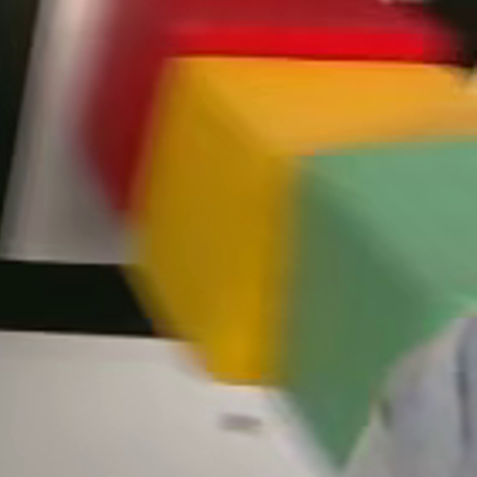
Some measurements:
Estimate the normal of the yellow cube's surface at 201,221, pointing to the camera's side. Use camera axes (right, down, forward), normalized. (-0.92, -0.04, -0.39)
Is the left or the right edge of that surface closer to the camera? right
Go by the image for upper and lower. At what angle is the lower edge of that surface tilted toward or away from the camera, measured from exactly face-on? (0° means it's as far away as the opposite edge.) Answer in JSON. {"direction": "toward", "degrees": 6}
